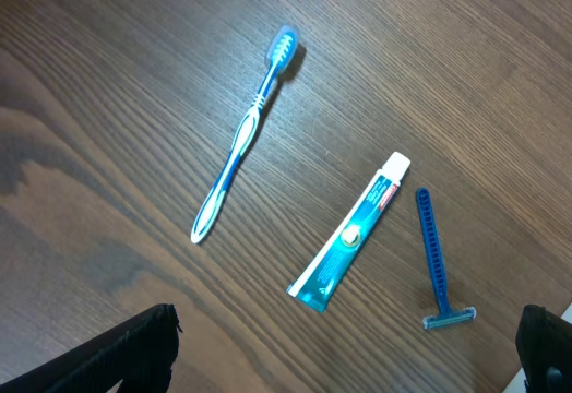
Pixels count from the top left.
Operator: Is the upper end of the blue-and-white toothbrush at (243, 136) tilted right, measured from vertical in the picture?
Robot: yep
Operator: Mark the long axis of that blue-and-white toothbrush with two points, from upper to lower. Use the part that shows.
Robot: (292, 28) and (195, 243)
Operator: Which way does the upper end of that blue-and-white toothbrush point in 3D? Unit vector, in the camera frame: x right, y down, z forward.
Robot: (0.41, -0.89, -0.17)
